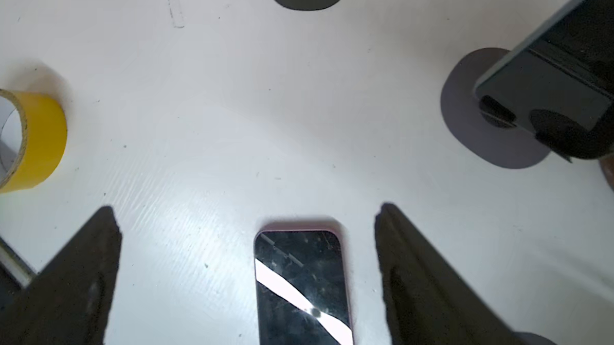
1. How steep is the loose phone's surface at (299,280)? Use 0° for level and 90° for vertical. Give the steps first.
Normal (right, down, forward): x=-0.08, y=0.14, z=-0.99
Up: x=-0.05, y=0.11, z=-0.99
Result: 2 degrees
